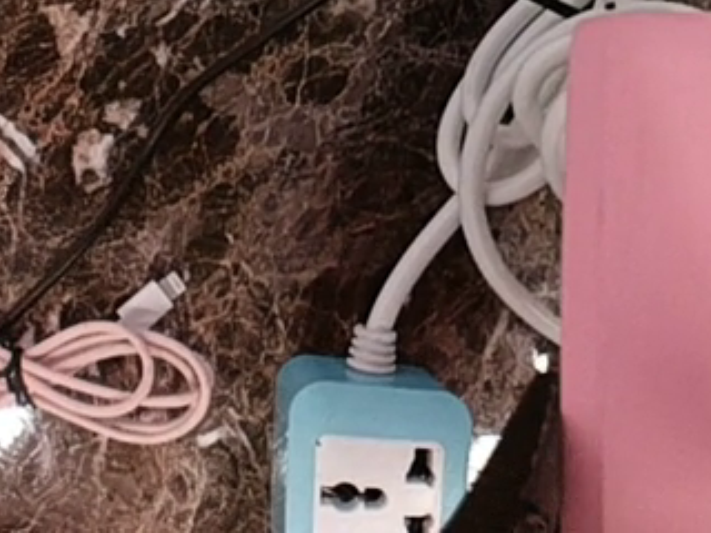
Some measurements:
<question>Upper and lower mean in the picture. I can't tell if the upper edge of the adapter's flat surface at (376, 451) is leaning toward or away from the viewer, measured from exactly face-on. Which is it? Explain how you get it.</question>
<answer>Normal (right, down, forward): x=0.17, y=0.09, z=-0.98
Result: toward</answer>
